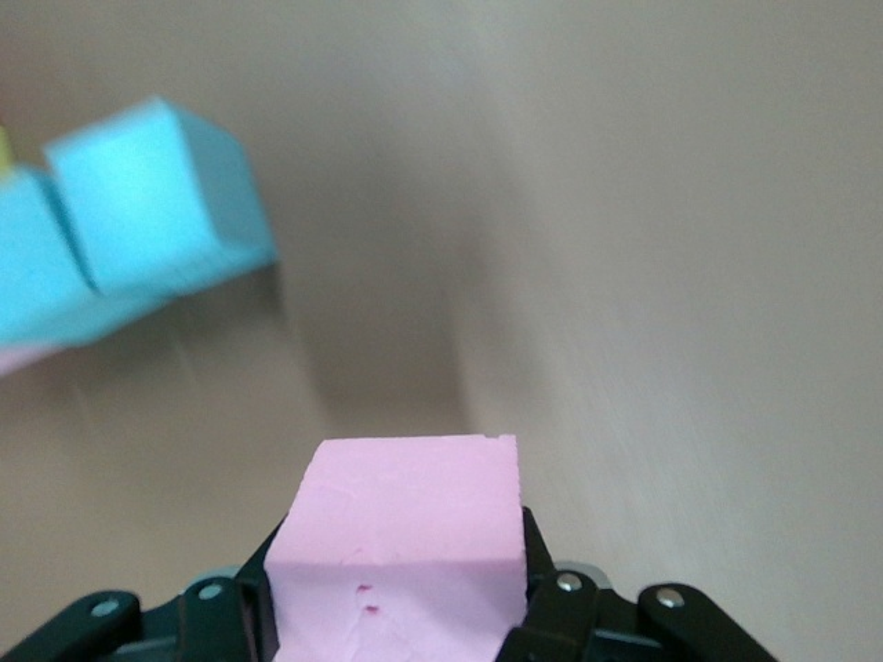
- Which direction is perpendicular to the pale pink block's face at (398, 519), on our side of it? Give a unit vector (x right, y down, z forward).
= (-0.12, -0.94, -0.32)
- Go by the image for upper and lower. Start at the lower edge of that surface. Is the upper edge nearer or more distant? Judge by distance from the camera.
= more distant
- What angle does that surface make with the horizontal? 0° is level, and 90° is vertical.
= 74 deg
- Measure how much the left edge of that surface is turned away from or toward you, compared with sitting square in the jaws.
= away by 6 deg
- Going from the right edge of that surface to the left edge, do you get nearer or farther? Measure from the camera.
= farther
